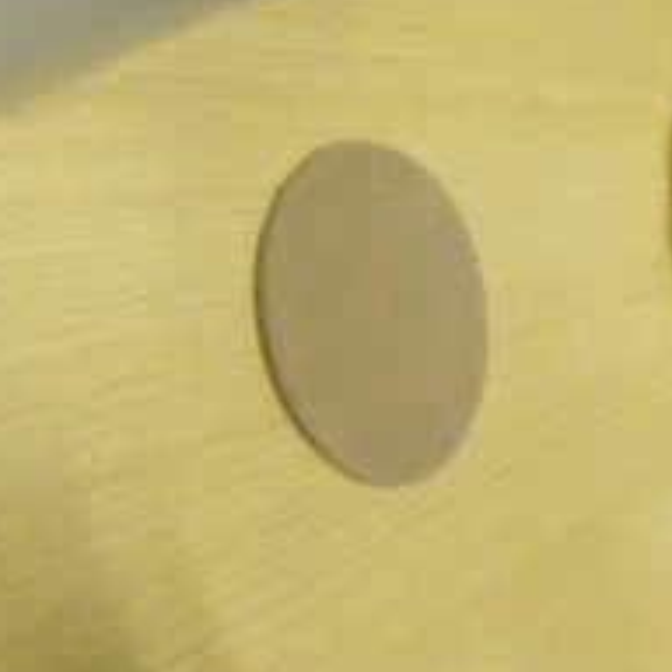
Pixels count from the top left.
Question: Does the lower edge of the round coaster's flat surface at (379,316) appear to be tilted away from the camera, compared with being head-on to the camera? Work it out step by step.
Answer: Normal (right, down, forward): (0.75, -0.12, -0.65)
Result: No

